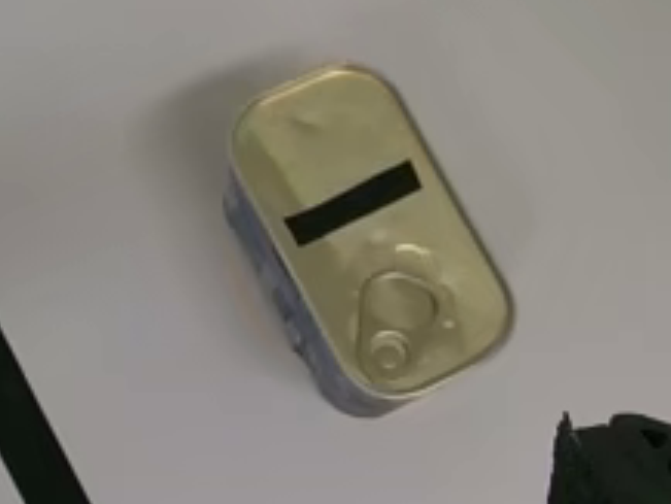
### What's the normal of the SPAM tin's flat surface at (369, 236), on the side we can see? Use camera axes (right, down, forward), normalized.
x=0.15, y=-0.30, z=-0.94

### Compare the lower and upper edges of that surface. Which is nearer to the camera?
lower

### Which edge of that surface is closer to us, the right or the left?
left

